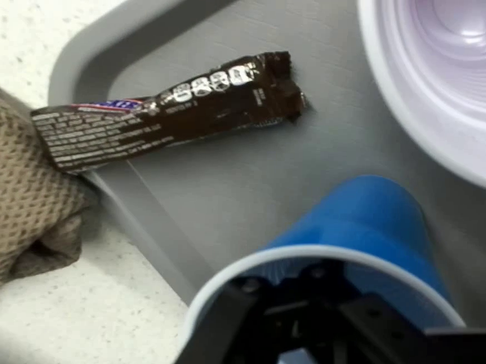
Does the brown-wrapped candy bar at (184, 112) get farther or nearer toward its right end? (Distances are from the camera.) Nearer
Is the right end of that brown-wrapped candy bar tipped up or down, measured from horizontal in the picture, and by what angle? 17 deg up
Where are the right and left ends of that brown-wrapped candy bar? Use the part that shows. (298, 77) and (47, 153)
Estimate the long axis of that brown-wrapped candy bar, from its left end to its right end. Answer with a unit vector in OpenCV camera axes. x=0.93, y=-0.30, z=-0.22
